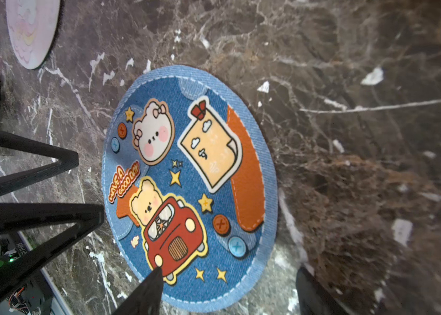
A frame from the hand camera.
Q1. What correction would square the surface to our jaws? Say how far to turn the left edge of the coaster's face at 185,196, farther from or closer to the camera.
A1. turn it 26° closer to the camera

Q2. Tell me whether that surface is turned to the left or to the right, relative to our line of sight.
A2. to the left

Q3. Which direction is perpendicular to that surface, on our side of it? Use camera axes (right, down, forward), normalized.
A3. [-0.48, 0.06, -0.88]

